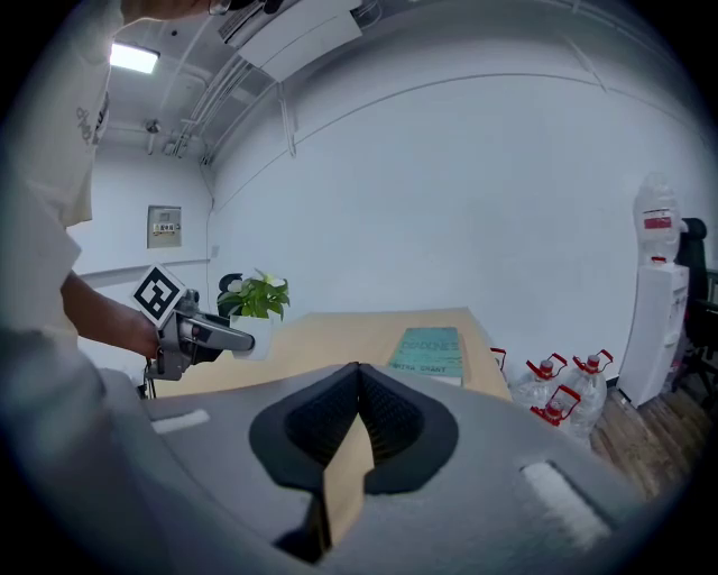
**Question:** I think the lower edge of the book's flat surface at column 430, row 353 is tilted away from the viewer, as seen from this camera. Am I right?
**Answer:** No

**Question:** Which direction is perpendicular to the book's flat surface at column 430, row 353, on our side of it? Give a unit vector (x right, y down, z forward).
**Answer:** [-0.16, -0.98, -0.13]

